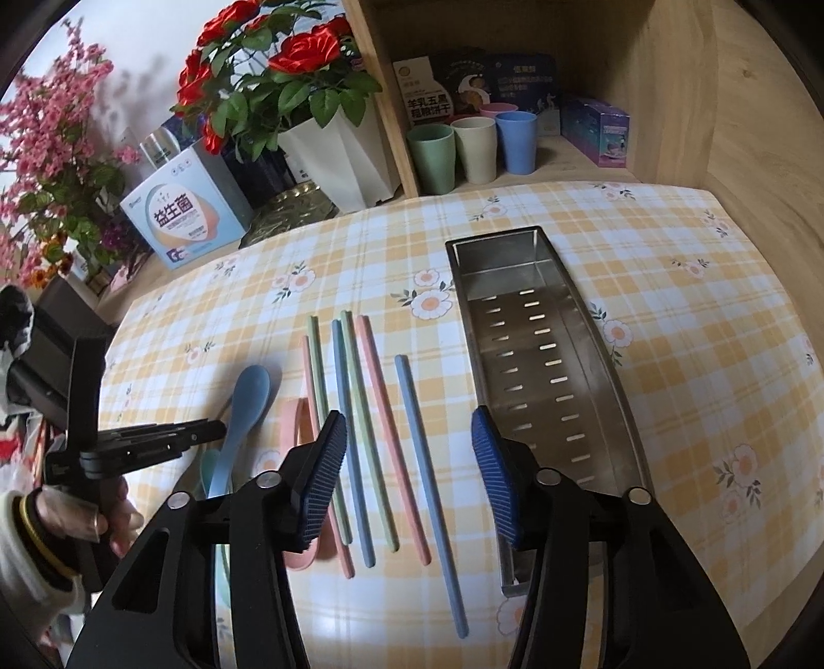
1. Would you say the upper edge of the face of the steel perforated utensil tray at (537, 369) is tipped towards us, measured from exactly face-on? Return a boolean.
false
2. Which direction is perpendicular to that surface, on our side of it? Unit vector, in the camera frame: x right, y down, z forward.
x=-0.23, y=-0.60, z=-0.77
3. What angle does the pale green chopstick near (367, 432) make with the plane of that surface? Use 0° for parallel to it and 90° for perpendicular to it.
1°
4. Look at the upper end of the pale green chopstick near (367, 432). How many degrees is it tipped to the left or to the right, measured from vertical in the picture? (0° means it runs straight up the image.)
left by 12°
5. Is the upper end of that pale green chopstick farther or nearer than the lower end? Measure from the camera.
farther
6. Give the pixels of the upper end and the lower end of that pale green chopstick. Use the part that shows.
(344, 311) and (395, 551)
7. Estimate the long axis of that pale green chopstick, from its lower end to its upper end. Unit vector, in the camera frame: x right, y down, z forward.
x=-0.25, y=-0.74, z=0.62
